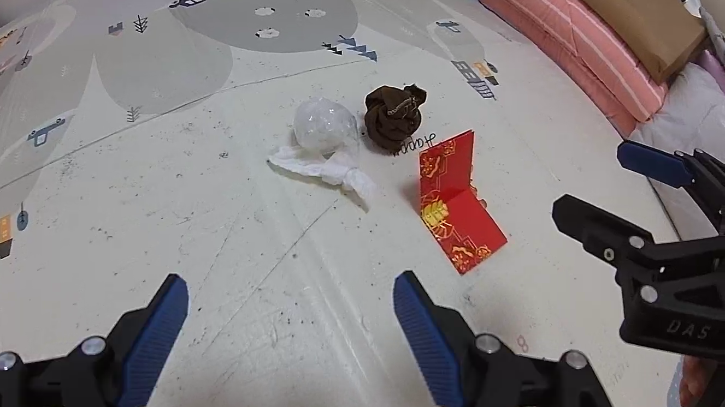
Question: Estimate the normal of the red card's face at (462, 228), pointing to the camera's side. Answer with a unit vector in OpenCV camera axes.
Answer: [0.18, -0.52, -0.83]

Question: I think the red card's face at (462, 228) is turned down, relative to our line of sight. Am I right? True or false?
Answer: False

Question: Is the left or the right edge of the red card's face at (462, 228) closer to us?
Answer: Left

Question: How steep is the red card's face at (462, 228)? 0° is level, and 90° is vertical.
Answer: 2 deg

